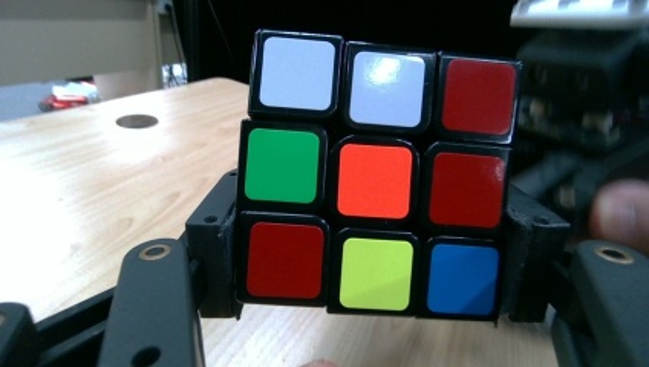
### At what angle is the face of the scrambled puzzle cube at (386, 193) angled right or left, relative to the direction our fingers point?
0°

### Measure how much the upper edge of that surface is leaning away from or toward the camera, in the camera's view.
5° toward the camera

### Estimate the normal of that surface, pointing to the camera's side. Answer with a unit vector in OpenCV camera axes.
[0.00, 0.05, -1.00]

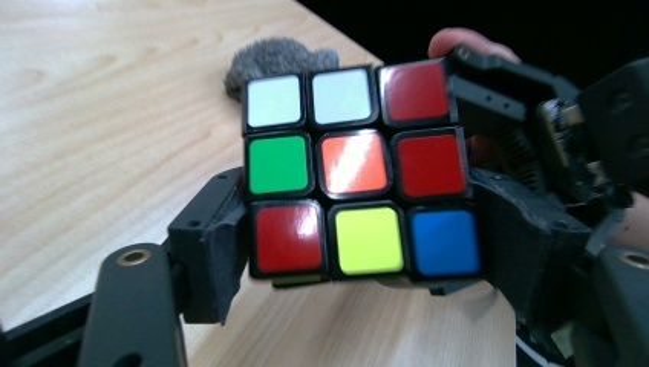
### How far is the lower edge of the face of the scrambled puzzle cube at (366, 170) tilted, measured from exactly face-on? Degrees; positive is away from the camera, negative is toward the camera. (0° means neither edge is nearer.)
-10

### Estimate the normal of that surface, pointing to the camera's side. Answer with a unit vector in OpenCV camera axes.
[-0.09, -0.13, -0.99]

